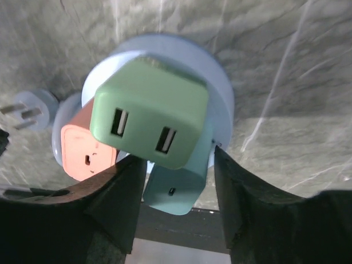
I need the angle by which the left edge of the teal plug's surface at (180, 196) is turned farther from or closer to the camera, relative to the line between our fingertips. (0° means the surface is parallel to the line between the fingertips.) 3 deg farther from the camera.
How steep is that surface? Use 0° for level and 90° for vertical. 23 deg.
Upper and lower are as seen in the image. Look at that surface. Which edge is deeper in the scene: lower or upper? The lower edge.
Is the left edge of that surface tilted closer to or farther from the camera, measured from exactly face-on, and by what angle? 7 deg farther from the camera.
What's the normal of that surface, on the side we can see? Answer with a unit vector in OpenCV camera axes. (-0.12, 0.41, -0.91)
